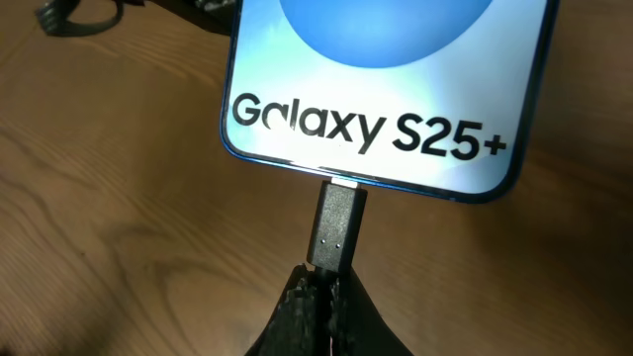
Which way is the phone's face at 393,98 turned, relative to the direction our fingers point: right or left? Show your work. Normal (right, down, forward): [-0.23, 0.05, -0.97]
Fingers: [0.00, -0.42, 0.91]
Result: Left
